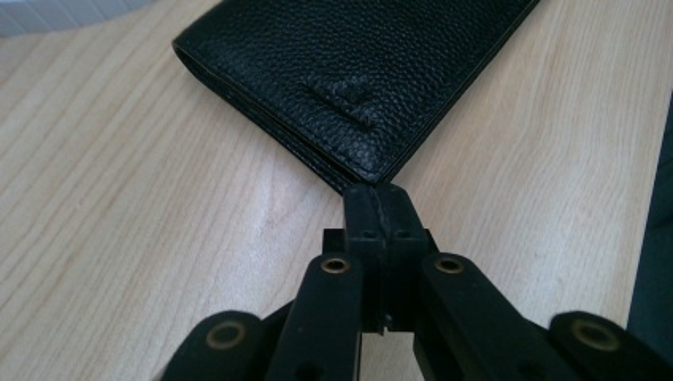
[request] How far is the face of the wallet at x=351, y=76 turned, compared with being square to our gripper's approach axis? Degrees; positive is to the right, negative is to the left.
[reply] 4
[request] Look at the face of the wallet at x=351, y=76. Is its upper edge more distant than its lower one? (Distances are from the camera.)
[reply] yes
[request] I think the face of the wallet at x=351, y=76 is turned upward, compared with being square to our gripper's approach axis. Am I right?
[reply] yes
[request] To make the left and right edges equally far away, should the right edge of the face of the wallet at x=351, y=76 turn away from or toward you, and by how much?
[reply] turn it 7° toward me
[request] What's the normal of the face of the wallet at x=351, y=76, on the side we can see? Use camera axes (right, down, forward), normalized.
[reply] [0.05, -0.30, -0.95]
